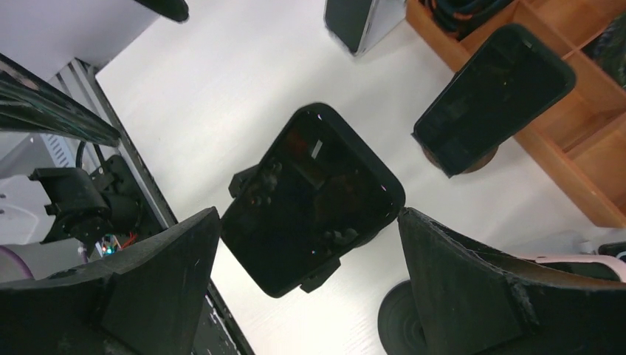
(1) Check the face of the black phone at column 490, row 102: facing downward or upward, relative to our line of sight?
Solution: downward
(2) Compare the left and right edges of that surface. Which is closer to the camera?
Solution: the right edge
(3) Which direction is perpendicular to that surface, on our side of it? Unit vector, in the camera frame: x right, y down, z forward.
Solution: (-0.78, 0.43, -0.47)
